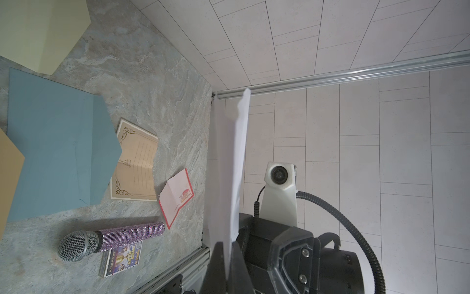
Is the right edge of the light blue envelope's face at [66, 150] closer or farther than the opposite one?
farther
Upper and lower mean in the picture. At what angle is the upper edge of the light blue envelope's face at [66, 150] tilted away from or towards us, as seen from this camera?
towards by 1°
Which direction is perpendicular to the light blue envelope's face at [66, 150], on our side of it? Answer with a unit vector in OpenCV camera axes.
(0.93, 0.02, -0.37)
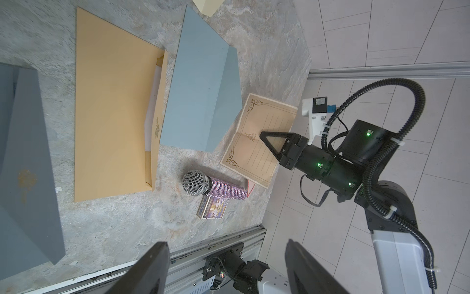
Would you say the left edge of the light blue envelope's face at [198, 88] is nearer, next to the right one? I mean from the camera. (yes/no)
yes
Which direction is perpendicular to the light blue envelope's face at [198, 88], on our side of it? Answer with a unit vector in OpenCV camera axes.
(0.75, 0.25, -0.62)
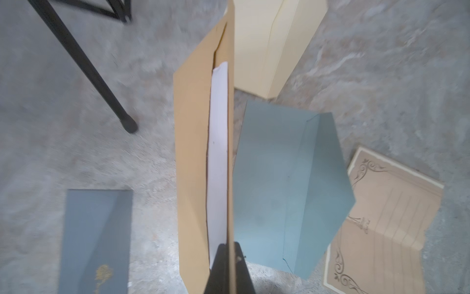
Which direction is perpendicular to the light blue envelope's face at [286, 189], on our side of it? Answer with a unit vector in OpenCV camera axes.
(-0.02, -0.16, -0.99)
